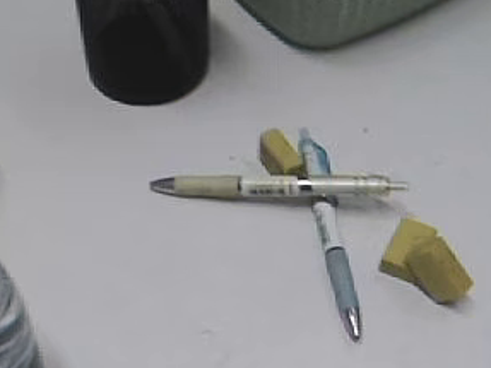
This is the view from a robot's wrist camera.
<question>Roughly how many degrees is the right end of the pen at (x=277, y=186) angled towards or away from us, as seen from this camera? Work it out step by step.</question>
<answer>Ends: right (x=406, y=184); left (x=151, y=188)
Axis, left to right (right, down, forward): x=0.98, y=-0.01, z=-0.18
Result: Towards by 8 degrees</answer>
